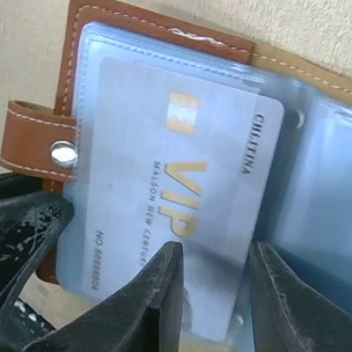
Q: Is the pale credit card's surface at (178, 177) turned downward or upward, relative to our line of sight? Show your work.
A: Normal (right, down, forward): x=-0.45, y=0.29, z=-0.84
Result: down
